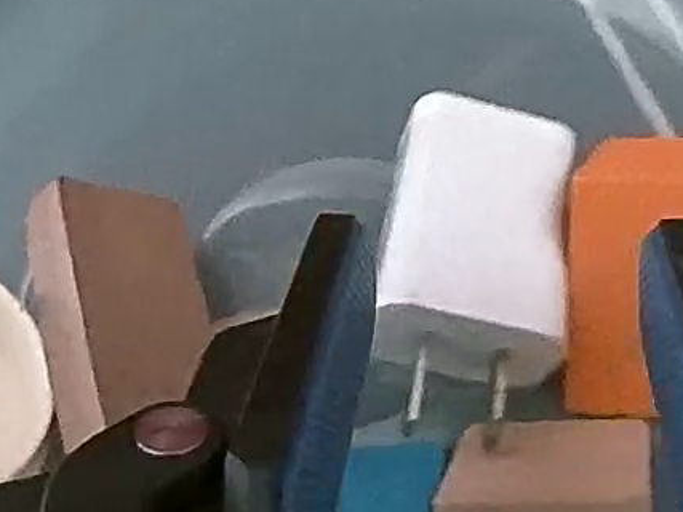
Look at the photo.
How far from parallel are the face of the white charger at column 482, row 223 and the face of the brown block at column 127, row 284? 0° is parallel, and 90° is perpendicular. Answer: 28 deg.
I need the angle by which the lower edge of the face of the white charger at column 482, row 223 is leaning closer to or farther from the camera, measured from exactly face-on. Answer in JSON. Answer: {"direction": "closer", "degrees": 32}
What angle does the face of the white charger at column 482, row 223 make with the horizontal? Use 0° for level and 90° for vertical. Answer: 20 deg.
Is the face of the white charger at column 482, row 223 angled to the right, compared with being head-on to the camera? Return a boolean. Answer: True
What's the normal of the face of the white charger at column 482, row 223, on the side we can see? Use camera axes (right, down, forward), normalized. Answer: (0.09, -0.49, -0.87)
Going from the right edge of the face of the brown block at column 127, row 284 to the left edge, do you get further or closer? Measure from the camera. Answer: Closer.
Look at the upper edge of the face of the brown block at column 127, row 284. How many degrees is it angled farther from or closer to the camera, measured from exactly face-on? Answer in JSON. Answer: {"direction": "farther", "degrees": 36}
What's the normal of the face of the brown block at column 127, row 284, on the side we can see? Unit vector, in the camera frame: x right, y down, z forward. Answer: (0.51, -0.58, -0.64)
